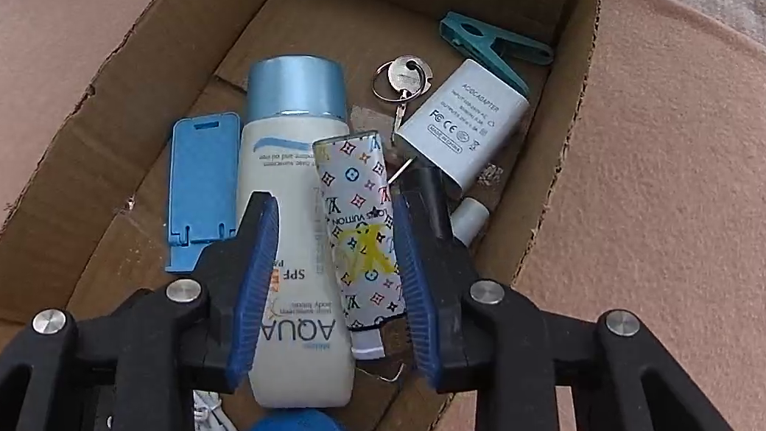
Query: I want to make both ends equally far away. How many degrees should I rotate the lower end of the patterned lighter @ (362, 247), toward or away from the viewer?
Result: Turn it toward the viewer by 5 deg
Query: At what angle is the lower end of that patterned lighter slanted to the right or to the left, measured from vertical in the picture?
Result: Right by 8 deg
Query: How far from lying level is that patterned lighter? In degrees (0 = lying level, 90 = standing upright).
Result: 13 deg
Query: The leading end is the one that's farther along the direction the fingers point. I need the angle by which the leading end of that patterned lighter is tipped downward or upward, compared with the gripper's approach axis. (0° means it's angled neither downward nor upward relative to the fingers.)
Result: Up by 59 deg
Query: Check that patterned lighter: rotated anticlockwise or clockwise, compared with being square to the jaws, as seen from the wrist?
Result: Anticlockwise
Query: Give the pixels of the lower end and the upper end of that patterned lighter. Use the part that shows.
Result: (378, 359) and (346, 134)
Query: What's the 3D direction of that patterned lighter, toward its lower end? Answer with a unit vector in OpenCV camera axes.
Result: (0.15, 0.99, 0.02)
